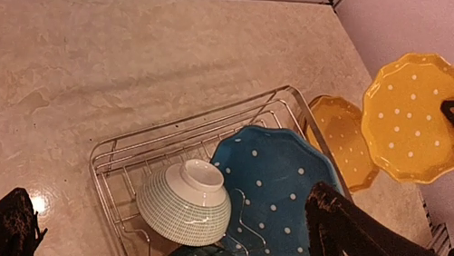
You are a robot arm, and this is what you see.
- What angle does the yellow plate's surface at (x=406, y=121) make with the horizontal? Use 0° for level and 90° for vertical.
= 50 deg.
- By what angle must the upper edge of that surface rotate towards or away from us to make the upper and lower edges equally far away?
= Turn it towards us by 4 deg.
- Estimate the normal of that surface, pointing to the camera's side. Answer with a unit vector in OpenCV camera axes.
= [-0.31, -0.07, -0.95]
